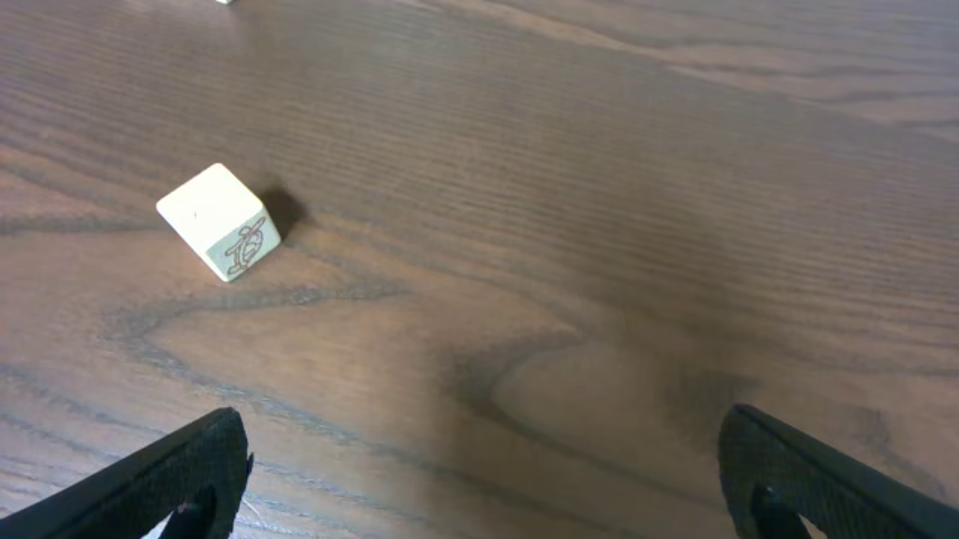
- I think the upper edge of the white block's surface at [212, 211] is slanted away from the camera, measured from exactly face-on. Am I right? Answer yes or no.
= yes
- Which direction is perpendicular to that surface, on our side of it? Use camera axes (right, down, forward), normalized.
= [0.12, -0.39, -0.92]
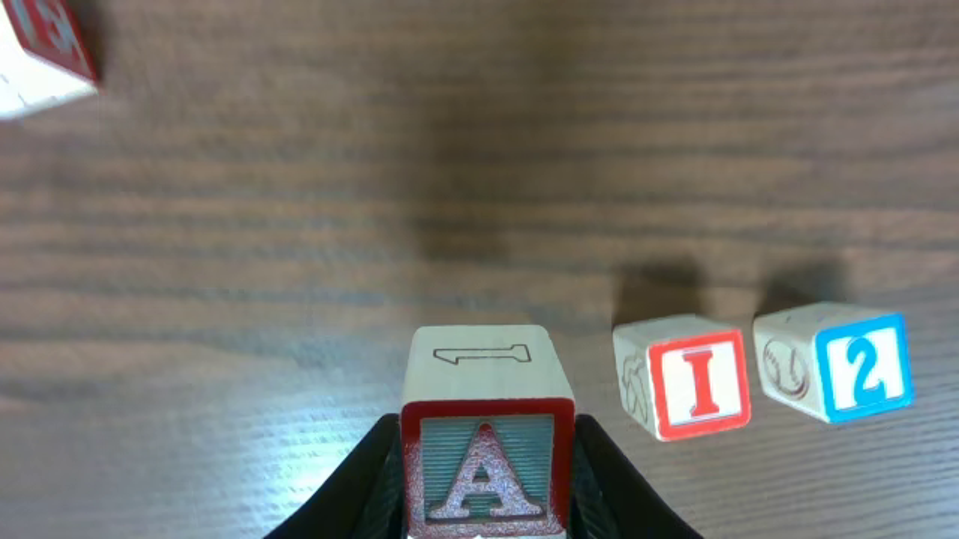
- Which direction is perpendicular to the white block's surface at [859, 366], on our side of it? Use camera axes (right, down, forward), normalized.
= [0.08, 0.01, -1.00]
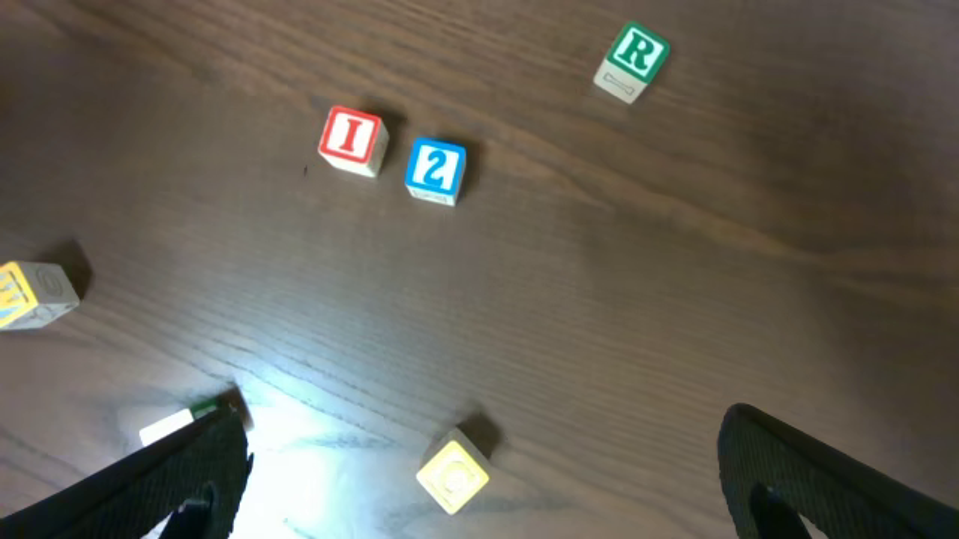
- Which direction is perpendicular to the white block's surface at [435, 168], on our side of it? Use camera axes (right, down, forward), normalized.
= [0.02, -0.07, -1.00]
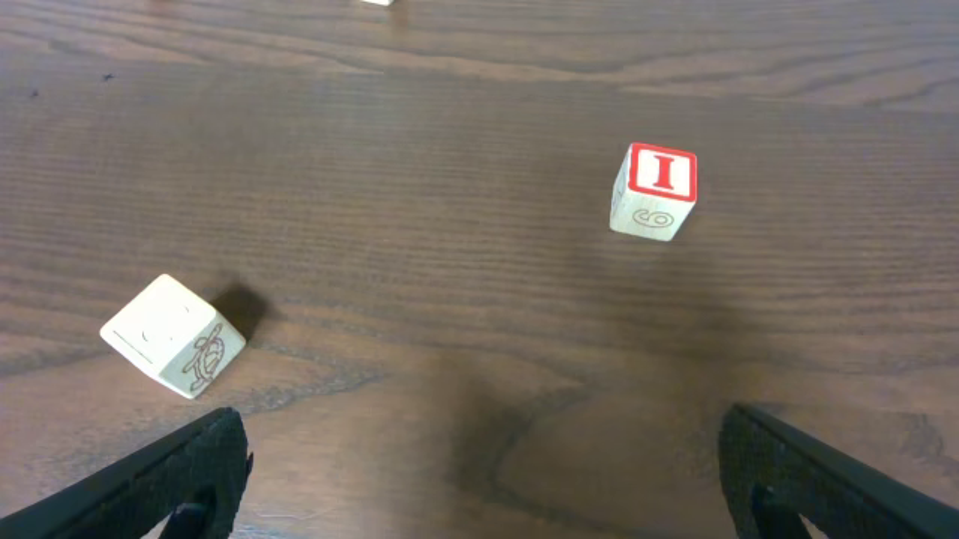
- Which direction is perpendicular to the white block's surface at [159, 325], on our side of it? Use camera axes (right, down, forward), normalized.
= [0.05, -0.47, -0.88]
